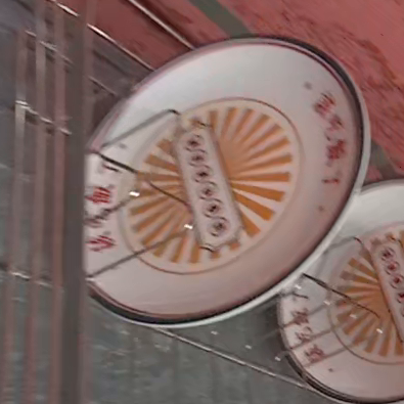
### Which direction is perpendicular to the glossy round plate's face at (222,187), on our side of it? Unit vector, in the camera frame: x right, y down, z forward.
(-0.44, -0.55, -0.71)

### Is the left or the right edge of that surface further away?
the left edge

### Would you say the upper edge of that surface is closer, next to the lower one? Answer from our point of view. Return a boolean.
false

